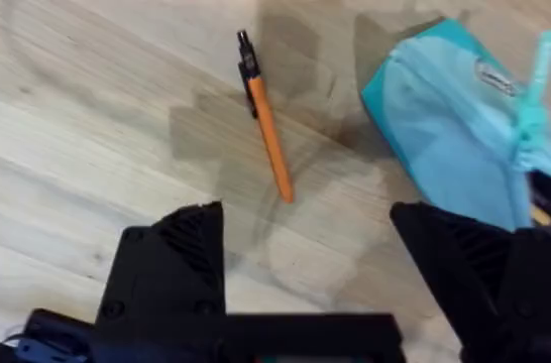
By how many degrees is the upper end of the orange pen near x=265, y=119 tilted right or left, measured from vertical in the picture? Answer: left by 16 degrees
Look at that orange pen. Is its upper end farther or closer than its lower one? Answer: closer
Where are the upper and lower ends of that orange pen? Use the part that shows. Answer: x=239, y=31 and x=289, y=202
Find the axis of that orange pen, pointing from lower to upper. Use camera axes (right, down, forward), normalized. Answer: [-0.26, -0.84, -0.47]
